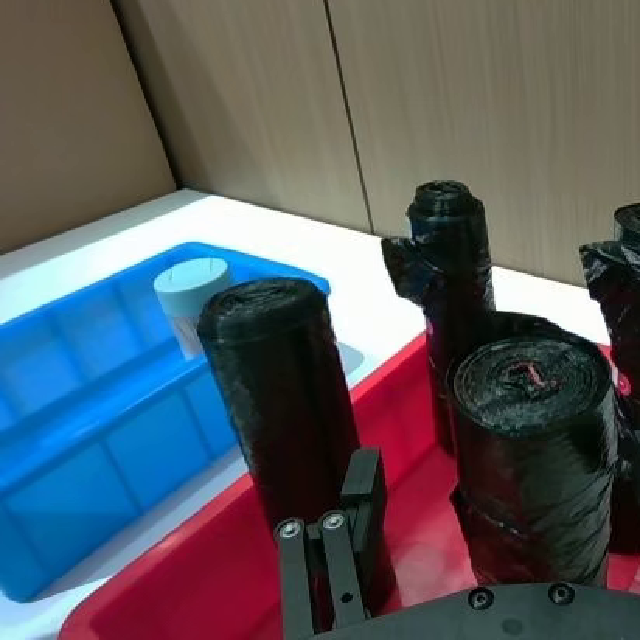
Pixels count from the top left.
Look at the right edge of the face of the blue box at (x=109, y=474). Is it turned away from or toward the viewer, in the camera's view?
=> Away.
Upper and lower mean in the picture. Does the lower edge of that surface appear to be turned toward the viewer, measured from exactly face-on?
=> No.
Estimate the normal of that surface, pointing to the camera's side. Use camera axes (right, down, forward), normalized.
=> [0.68, 0.28, -0.67]
